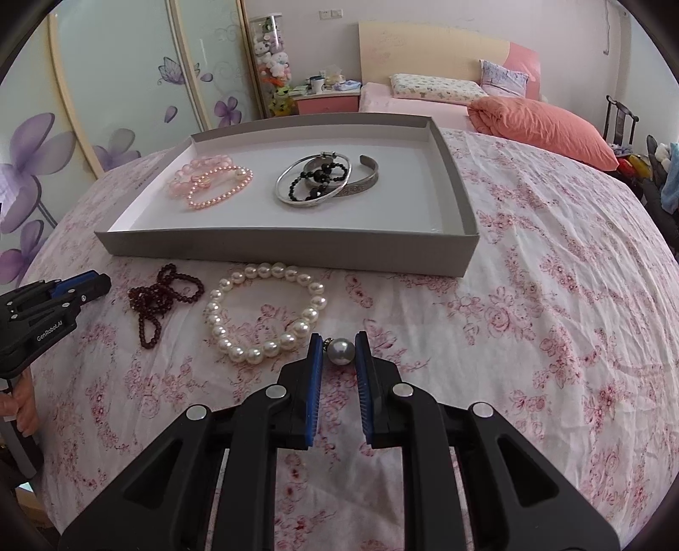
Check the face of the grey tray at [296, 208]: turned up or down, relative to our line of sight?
Up.

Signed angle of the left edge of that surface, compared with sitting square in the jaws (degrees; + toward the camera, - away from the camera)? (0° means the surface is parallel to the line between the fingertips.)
-5

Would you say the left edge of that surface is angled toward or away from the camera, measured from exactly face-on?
Away.

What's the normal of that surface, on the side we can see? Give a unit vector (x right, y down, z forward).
x=-0.08, y=-0.59, z=-0.80

